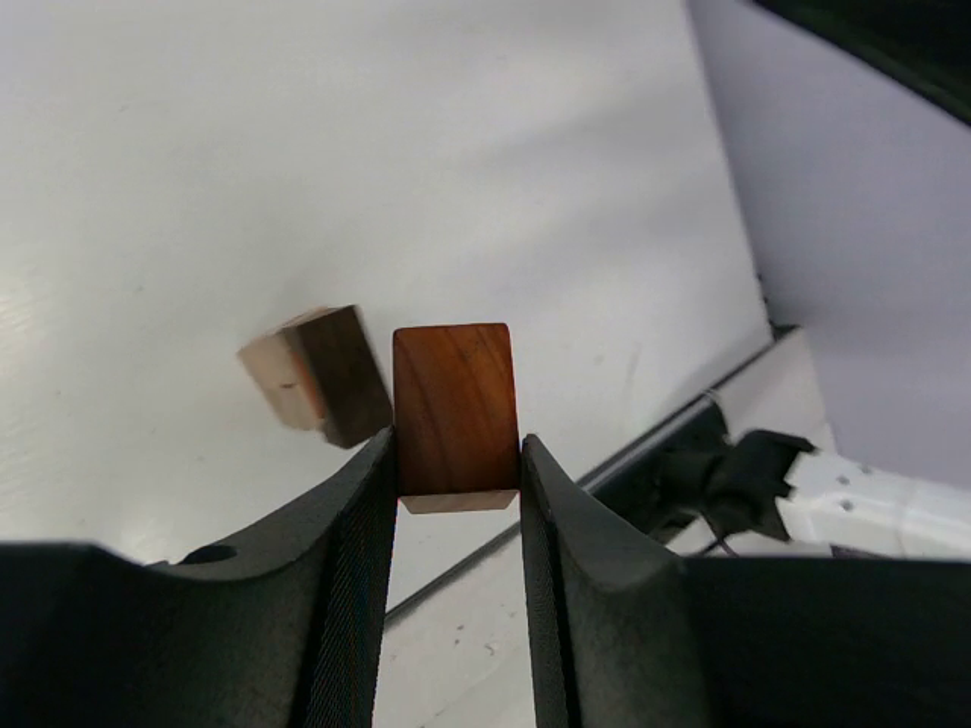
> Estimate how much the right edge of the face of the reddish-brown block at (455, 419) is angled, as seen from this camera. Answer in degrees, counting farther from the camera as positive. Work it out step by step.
Normal (right, down, forward): [0.05, -0.21, -0.98]
Result: 0
